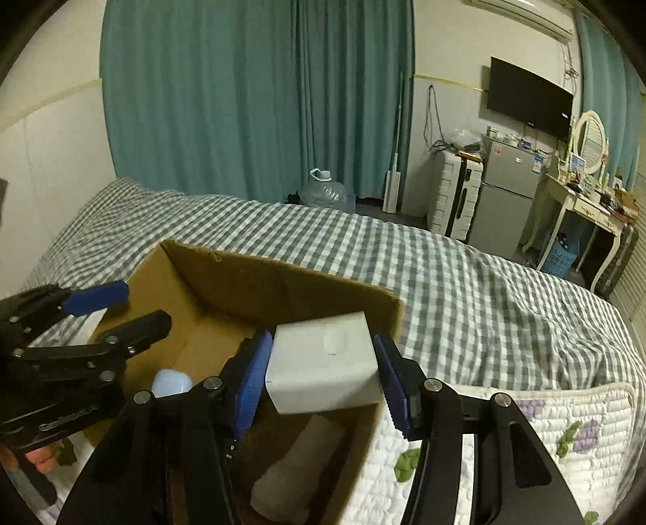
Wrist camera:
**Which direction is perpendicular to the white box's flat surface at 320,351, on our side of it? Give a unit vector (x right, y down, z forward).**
x=-0.14, y=-0.86, z=-0.49

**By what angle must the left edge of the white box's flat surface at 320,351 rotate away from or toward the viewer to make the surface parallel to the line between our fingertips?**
Turn it toward the viewer by 8 degrees.

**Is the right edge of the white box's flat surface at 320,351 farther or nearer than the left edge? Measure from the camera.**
Nearer.

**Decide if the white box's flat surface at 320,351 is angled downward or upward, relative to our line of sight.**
Up.

